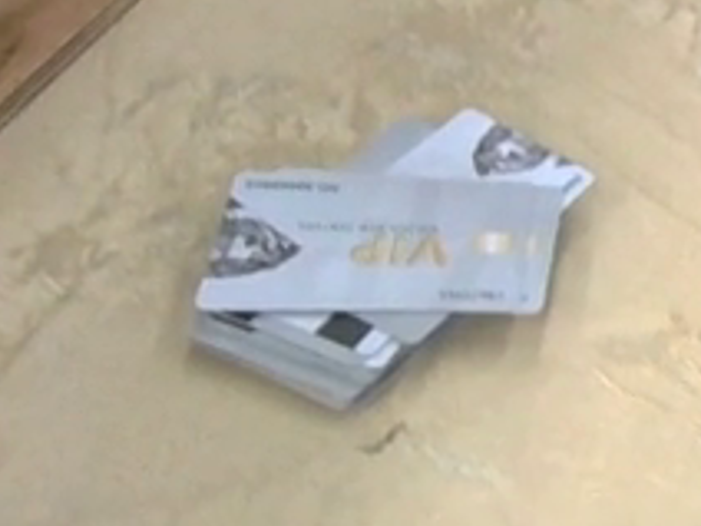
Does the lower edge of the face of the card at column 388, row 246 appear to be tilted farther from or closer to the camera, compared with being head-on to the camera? Closer.
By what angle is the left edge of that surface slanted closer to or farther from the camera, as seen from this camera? 4° farther.
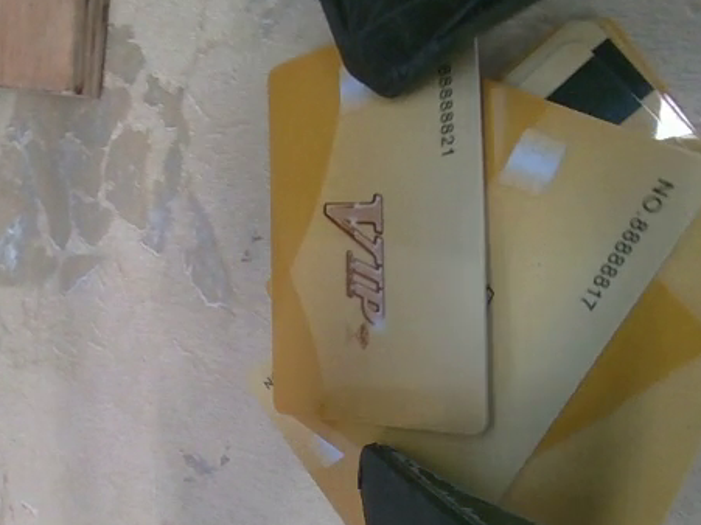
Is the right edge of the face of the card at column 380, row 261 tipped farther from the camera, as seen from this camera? No.
